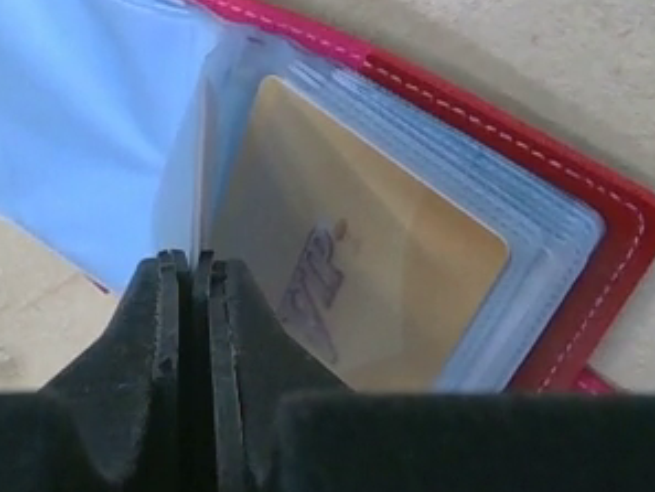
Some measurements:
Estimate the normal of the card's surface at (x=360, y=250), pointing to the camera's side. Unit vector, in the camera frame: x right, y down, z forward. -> x=-0.38, y=0.53, z=-0.76
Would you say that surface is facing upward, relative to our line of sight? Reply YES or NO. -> NO
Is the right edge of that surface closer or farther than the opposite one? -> closer
